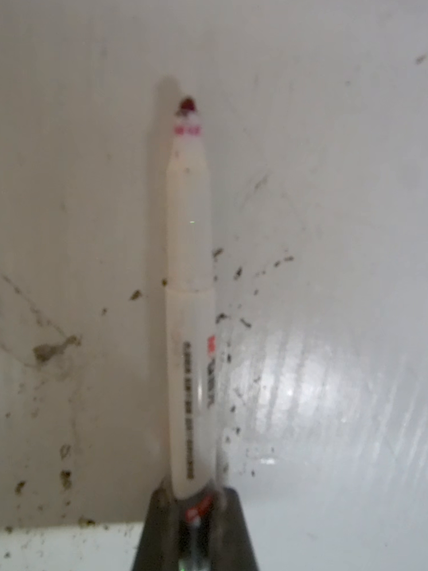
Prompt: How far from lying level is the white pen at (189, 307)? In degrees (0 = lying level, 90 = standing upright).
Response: 4°

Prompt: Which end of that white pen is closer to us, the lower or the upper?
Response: upper

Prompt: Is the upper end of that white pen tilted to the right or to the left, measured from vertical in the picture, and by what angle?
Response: left by 1°

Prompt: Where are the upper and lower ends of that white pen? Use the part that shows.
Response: (186, 98) and (193, 523)

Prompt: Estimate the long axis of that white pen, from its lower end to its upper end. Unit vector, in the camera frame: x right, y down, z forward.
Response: [0.00, -0.97, -0.24]

